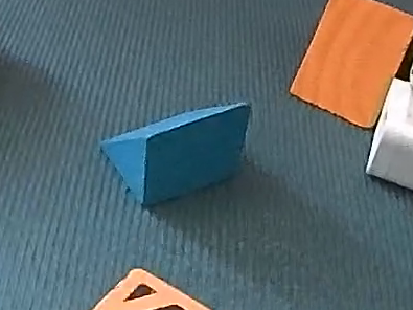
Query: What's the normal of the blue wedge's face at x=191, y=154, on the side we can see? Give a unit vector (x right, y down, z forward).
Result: (0.53, 0.63, -0.57)
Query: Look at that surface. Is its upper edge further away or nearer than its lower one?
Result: Nearer
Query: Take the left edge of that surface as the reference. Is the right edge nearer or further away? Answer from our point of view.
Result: Further away
